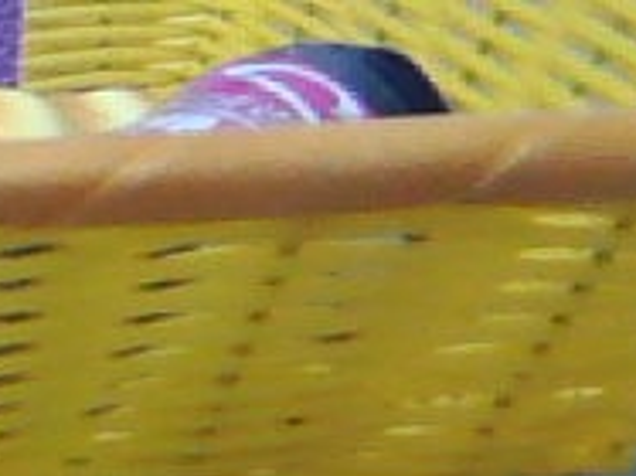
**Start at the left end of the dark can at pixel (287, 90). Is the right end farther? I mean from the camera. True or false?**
true

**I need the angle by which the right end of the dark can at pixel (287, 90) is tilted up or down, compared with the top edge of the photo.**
7 deg up

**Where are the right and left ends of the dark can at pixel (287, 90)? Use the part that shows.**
(449, 71) and (134, 108)

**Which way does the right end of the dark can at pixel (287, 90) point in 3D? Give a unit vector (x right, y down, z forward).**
(0.79, -0.08, 0.61)

